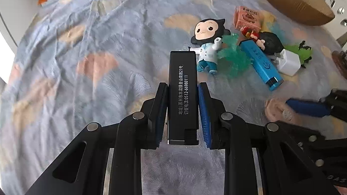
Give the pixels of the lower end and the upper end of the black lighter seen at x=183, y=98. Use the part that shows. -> x=183, y=145 and x=183, y=50
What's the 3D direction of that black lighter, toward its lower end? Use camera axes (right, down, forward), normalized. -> x=-0.03, y=0.94, z=-0.35
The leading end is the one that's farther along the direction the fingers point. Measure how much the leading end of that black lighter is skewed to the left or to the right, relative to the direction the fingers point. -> 1° right
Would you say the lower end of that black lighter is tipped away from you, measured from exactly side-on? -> Nope
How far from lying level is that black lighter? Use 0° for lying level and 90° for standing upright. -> 4°
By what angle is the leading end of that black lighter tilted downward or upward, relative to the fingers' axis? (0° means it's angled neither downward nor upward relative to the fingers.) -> 36° up
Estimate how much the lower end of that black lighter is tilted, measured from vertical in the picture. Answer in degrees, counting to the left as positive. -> 0
